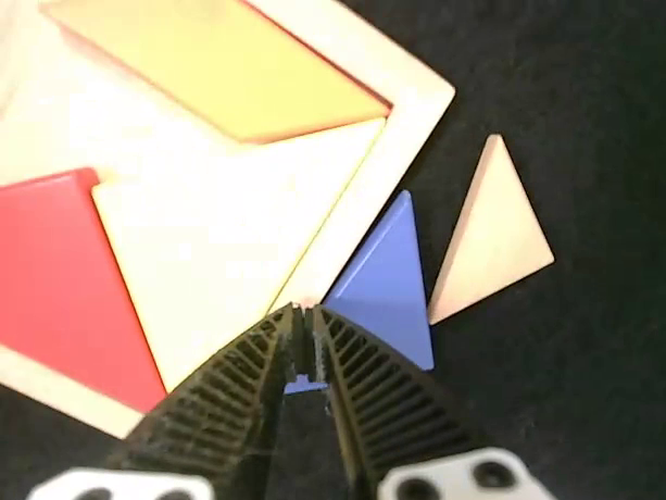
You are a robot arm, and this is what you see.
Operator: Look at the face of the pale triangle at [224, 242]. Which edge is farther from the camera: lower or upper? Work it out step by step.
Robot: Normal (right, down, forward): [0.00, 0.26, -0.96]
Result: lower
